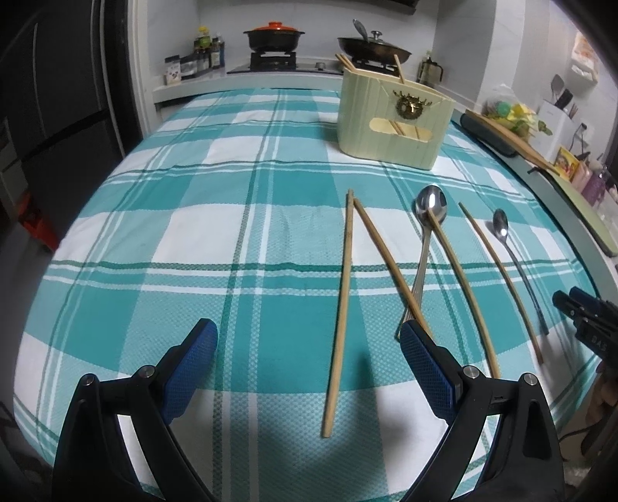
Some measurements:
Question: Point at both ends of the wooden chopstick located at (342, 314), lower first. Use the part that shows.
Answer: (325, 437) and (350, 189)

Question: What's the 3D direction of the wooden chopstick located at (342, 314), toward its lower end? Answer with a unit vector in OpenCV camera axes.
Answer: (-0.16, 0.73, -0.66)

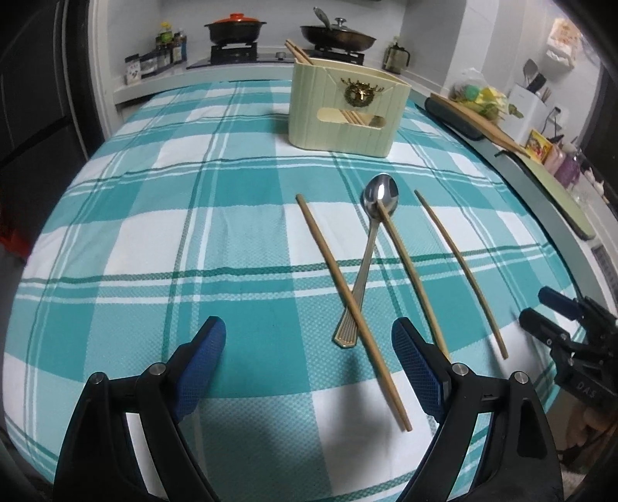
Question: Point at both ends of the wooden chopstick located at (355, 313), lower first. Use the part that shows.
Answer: (410, 431) and (296, 194)

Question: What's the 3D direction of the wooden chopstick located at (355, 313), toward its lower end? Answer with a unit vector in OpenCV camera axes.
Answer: (0.34, 0.75, -0.57)

